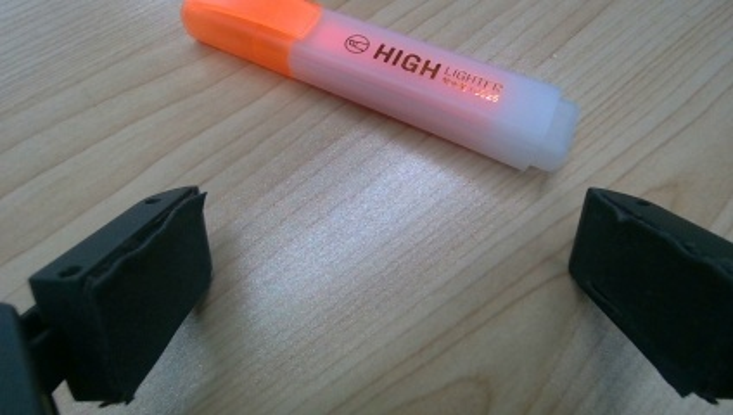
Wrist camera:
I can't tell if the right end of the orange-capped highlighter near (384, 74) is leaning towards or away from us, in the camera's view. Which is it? towards us
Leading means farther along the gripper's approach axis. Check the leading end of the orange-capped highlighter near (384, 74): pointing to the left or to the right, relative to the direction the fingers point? to the left
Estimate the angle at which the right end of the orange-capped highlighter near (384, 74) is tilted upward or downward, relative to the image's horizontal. downward by 19 degrees
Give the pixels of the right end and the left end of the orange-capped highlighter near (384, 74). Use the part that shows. (573, 141) and (182, 6)
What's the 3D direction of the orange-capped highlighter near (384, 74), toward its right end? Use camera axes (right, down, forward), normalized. (0.91, 0.38, -0.16)
